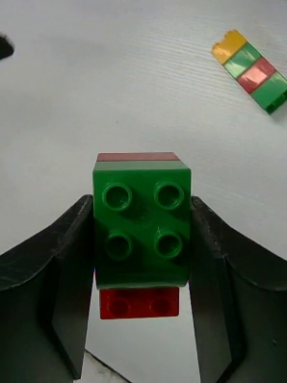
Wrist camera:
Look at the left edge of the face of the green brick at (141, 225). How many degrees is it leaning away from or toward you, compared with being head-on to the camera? 0°.
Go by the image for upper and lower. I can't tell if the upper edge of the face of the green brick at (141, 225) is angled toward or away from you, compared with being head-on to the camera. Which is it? Toward me.
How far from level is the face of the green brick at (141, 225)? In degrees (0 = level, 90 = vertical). 30°.
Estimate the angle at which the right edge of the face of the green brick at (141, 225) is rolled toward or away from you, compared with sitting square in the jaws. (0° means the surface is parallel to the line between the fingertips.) 1° away from me.
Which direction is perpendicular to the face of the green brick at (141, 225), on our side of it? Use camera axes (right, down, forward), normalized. [0.01, 0.16, -0.99]
